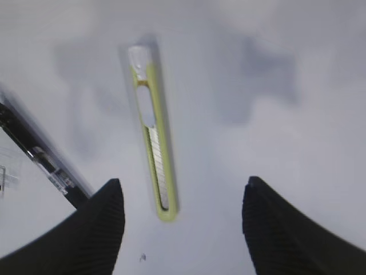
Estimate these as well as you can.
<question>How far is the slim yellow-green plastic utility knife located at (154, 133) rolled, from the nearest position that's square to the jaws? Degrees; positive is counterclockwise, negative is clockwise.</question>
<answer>8</answer>
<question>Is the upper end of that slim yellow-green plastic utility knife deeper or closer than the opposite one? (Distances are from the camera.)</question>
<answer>closer</answer>
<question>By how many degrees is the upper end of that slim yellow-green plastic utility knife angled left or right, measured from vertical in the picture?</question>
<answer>left by 10 degrees</answer>
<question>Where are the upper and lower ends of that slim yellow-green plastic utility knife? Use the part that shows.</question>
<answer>(138, 45) and (169, 221)</answer>
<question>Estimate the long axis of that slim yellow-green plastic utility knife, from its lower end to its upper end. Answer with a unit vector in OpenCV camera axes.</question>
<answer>(-0.13, -0.92, -0.36)</answer>
